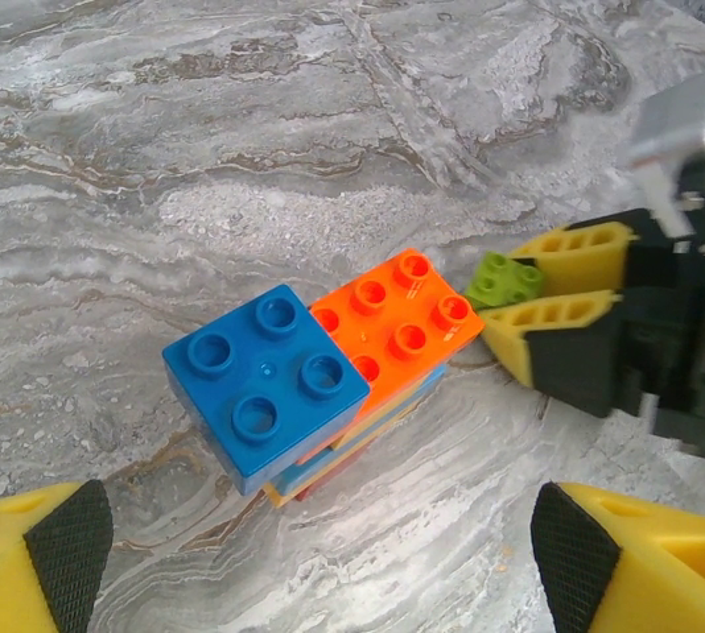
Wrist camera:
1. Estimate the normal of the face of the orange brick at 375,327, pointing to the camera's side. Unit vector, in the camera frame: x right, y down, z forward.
x=0.25, y=-0.46, z=-0.85
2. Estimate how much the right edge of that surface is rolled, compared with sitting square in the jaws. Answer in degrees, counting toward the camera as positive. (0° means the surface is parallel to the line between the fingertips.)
-11
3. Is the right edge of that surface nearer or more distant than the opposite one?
More distant.
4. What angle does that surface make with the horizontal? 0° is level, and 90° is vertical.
3 degrees.
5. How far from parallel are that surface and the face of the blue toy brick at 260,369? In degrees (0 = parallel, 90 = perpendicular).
1 degree.
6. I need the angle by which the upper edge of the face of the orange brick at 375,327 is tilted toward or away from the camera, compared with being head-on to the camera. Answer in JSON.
{"direction": "away", "degrees": 28}
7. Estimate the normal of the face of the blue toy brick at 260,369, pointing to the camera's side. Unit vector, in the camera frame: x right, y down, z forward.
x=0.22, y=-0.48, z=-0.85
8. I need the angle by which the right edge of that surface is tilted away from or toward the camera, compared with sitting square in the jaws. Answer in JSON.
{"direction": "away", "degrees": 10}
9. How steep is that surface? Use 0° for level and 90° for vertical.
2 degrees.
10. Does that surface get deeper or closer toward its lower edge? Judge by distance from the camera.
Closer.
